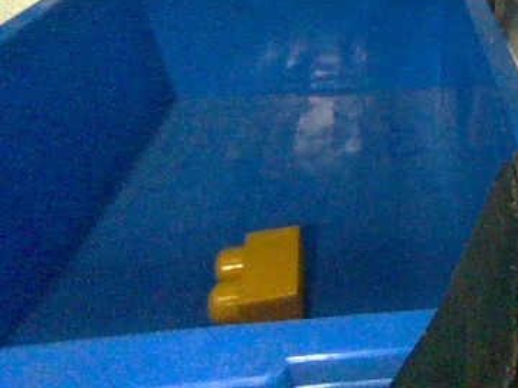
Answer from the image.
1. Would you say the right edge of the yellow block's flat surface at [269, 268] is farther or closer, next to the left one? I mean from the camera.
Closer.
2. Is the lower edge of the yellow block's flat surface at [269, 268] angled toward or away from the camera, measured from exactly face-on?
Toward the camera.
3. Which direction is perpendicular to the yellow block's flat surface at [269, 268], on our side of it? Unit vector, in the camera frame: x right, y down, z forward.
(-0.22, -0.73, -0.64)
